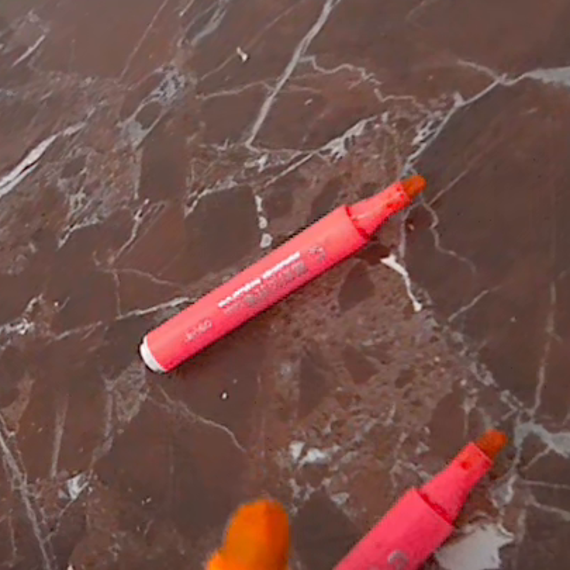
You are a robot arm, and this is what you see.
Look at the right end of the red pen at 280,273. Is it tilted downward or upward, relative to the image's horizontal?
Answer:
up
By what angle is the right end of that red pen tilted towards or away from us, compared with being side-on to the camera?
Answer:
towards by 20°
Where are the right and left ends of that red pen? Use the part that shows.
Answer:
423,179 and 144,362
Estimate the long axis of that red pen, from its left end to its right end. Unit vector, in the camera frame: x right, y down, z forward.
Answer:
[0.81, -0.49, -0.33]
